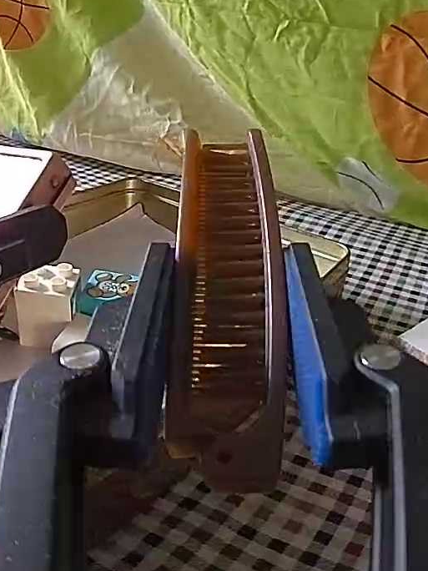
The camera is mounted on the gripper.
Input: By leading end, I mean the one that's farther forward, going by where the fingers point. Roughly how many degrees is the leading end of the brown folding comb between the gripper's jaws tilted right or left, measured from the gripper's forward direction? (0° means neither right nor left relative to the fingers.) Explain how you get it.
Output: Ends: upper [226, 130]; lower [227, 492]
Axis, lower to upper (right, down, forward): [0.01, -0.89, 0.46]
Fingers: [0.02, -0.54, 0.84]
Result: 0°.
